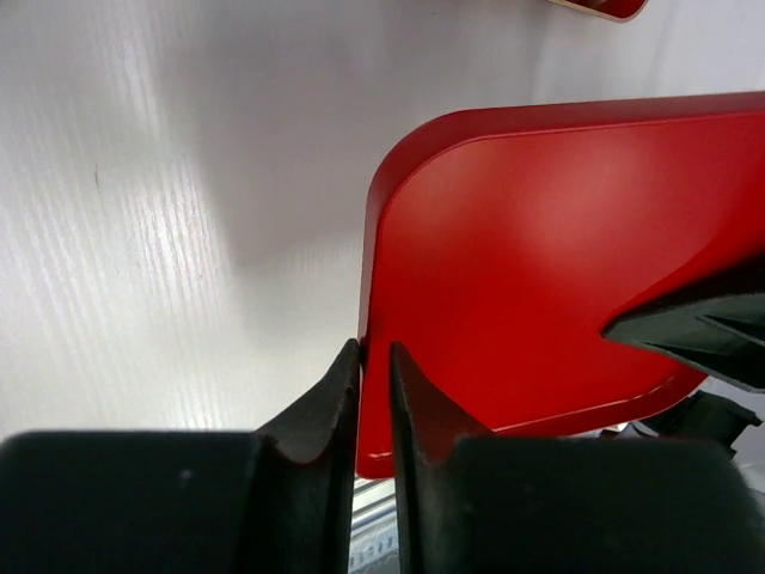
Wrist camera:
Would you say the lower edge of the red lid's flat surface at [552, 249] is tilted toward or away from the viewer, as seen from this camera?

away from the viewer

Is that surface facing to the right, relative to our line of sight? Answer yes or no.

yes

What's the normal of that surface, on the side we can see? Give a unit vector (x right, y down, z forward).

x=0.25, y=0.68, z=-0.69

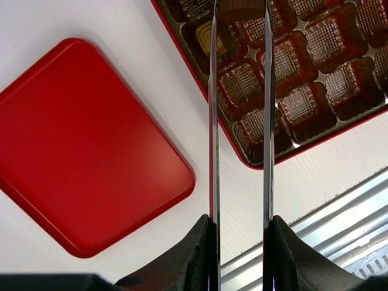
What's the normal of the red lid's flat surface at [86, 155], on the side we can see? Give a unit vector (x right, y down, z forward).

x=-0.16, y=0.29, z=-0.94

